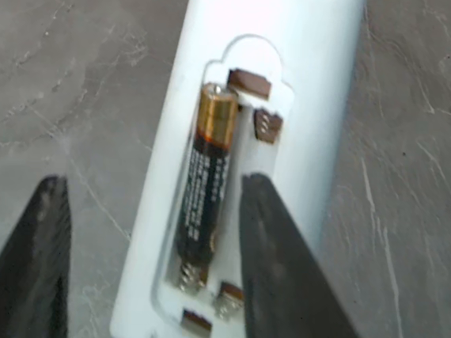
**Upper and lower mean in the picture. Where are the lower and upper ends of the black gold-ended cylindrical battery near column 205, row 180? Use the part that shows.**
column 186, row 289 and column 222, row 84

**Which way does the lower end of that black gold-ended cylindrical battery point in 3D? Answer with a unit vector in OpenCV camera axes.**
x=-0.21, y=0.93, z=0.31

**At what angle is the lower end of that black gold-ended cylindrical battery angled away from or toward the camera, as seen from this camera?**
away from the camera by 20 degrees

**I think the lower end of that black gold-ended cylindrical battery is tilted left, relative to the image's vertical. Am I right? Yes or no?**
yes

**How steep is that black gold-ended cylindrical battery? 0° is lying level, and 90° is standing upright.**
44 degrees

